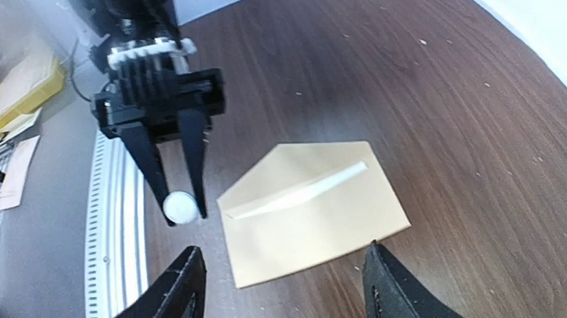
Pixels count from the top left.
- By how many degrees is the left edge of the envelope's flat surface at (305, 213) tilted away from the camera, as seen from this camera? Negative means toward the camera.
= 11
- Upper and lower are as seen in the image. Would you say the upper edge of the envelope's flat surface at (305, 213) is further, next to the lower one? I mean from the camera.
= Yes.
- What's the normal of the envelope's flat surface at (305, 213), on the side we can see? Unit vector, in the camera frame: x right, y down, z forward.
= [-0.25, -0.47, -0.85]
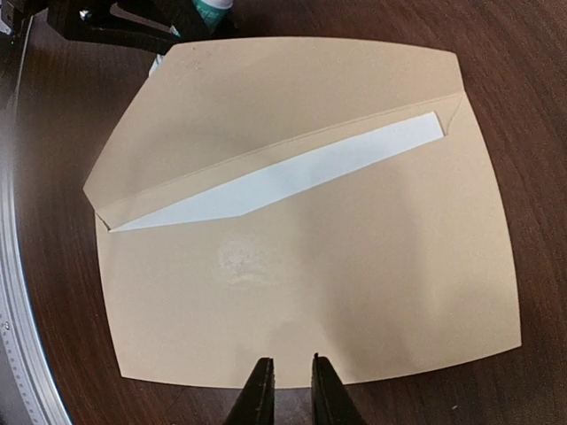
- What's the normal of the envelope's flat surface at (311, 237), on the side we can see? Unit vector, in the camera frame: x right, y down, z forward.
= [-0.33, -0.07, -0.94]
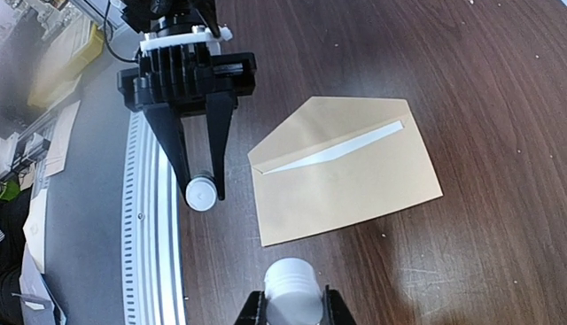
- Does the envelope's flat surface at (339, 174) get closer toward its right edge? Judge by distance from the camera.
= Yes.
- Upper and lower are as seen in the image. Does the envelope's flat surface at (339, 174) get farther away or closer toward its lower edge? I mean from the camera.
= Closer.
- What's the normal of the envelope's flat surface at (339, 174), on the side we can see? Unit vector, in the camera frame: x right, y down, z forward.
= [-0.36, -0.33, -0.87]
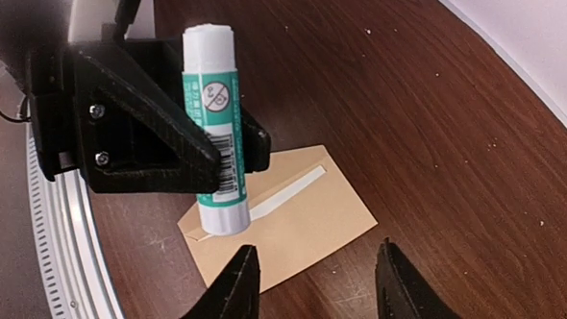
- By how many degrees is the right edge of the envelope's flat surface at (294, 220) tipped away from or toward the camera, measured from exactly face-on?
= 5 deg toward.
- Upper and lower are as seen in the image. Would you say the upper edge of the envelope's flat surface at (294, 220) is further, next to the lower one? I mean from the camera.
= Yes.
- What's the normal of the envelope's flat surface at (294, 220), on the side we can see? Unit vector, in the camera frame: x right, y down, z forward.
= [-0.11, -0.37, -0.92]
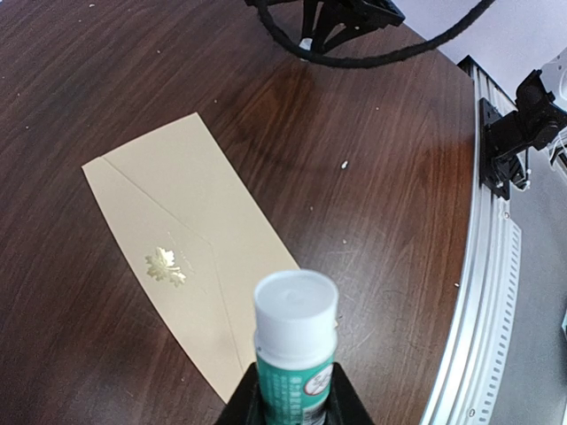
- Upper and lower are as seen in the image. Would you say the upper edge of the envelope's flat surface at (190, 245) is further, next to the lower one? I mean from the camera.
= Yes.
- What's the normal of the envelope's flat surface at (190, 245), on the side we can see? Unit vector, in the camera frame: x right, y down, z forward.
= [0.31, -0.30, -0.90]
